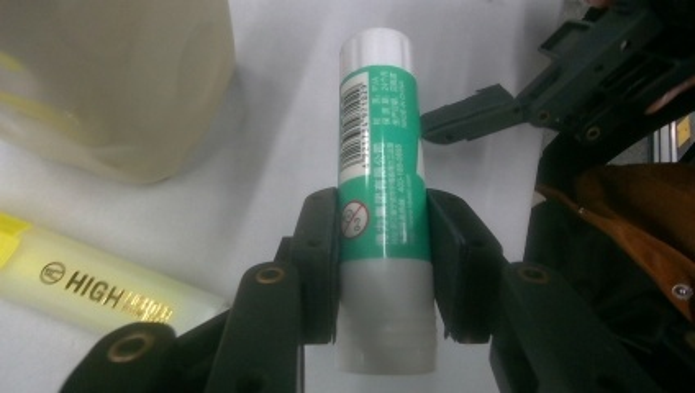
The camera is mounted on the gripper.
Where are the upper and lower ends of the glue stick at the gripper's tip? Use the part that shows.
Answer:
x=372, y=29 and x=391, y=374
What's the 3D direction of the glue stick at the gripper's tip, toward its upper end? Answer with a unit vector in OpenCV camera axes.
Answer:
(-0.02, -0.95, 0.31)
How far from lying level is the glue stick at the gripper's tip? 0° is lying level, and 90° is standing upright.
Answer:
0°
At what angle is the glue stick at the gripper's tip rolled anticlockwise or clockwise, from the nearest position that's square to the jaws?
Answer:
2° anticlockwise
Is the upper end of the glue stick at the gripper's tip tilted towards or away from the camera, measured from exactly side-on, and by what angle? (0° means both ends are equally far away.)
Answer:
21° away
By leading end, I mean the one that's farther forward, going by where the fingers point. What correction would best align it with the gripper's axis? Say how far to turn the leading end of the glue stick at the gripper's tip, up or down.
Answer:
turn it 55° down
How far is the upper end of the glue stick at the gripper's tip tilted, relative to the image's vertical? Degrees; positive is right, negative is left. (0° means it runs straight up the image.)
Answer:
-3
